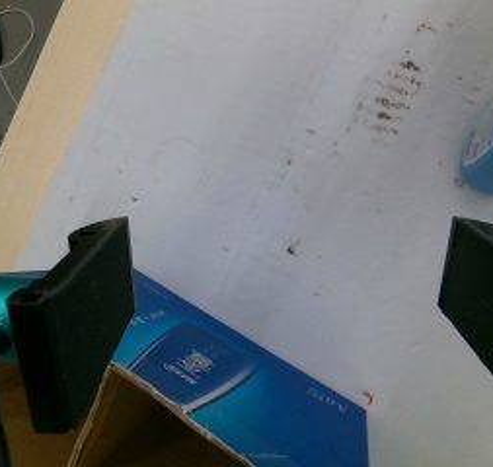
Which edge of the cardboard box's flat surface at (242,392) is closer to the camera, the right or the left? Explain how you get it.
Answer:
Normal (right, down, forward): (0.47, -0.88, -0.08)
Result: The left edge
